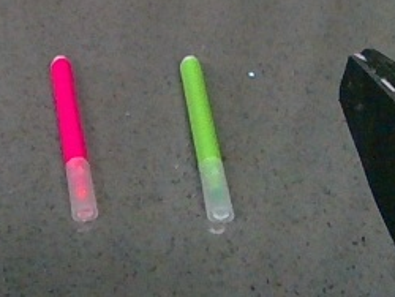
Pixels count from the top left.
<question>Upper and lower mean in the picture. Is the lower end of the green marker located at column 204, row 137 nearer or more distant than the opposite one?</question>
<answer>Nearer.</answer>
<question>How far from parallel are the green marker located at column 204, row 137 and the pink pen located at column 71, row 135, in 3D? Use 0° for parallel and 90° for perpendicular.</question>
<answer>9°.</answer>
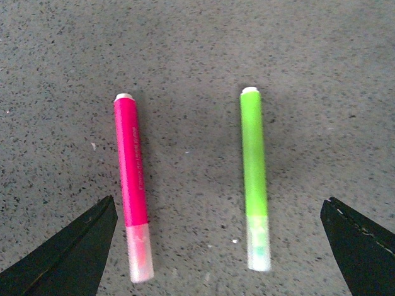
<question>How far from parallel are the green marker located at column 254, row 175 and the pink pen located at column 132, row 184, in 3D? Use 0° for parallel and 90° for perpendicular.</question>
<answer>9°.</answer>
